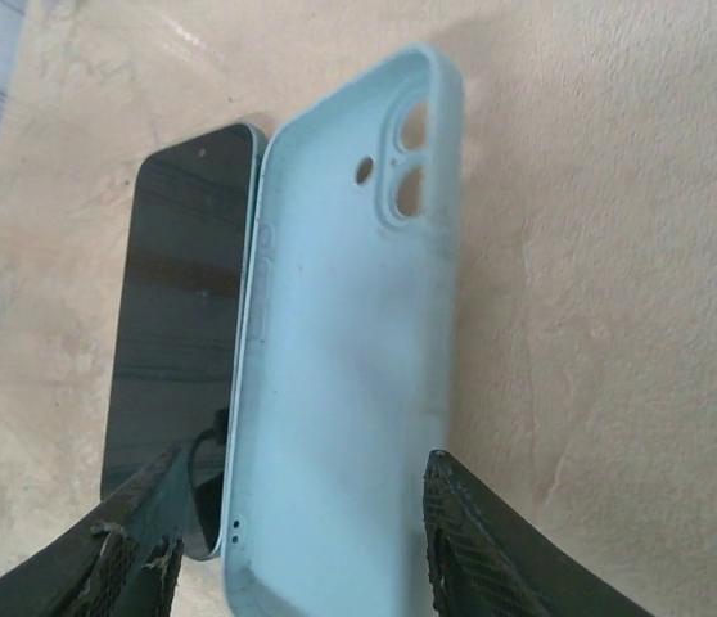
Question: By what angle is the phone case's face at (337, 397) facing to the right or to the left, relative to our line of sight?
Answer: Left by 33°

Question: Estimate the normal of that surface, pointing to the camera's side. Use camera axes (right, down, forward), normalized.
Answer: (-0.51, -0.16, -0.85)

